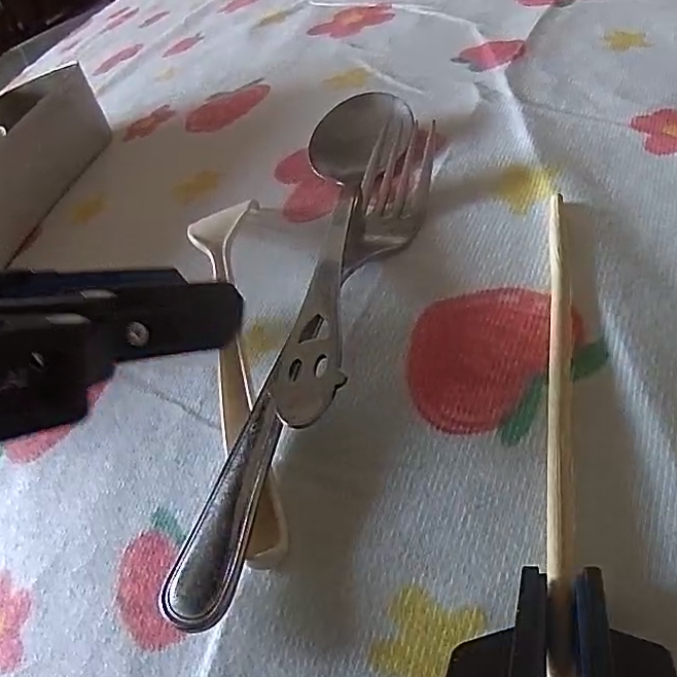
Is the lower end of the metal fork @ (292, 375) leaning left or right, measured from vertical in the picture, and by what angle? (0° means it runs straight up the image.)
Left by 25 degrees.

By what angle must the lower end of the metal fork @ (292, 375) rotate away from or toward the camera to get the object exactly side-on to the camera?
Turn it away from the camera by 40 degrees.

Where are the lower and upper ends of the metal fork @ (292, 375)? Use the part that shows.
(189, 633) and (428, 130)

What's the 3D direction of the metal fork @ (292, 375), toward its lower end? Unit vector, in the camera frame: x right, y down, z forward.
x=-0.34, y=0.72, z=-0.60

